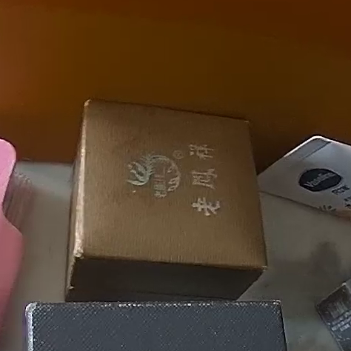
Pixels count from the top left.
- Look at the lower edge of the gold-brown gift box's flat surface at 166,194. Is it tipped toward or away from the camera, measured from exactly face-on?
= toward the camera
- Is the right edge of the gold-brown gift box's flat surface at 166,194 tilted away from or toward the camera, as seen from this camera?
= away from the camera
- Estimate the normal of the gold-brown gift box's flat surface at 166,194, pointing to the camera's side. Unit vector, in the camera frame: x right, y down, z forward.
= (0.23, -0.52, -0.82)
